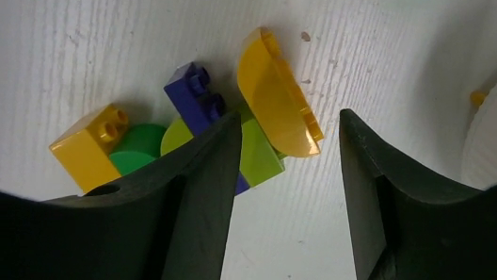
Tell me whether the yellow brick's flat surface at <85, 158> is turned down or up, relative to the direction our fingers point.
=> up
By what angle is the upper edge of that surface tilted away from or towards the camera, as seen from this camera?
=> 29° towards
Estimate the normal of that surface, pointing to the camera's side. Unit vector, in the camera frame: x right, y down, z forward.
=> [0.01, 0.43, -0.90]
